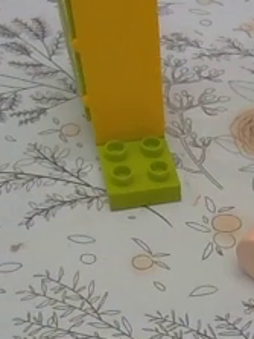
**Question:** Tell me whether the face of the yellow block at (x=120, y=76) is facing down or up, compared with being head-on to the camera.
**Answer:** down

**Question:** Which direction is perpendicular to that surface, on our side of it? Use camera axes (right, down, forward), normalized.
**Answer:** [0.09, 0.64, -0.76]

